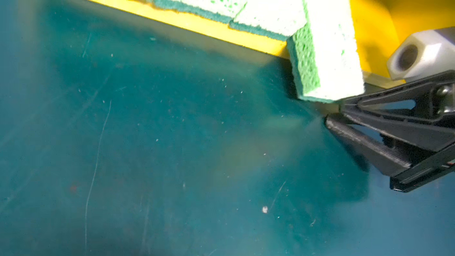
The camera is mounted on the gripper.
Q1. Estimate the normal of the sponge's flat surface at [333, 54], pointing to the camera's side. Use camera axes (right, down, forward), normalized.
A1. x=0.60, y=-0.29, z=-0.74

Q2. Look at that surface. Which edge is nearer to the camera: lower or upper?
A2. the lower edge

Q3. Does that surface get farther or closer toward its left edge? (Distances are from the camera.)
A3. closer

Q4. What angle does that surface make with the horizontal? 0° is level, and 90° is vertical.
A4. 11°

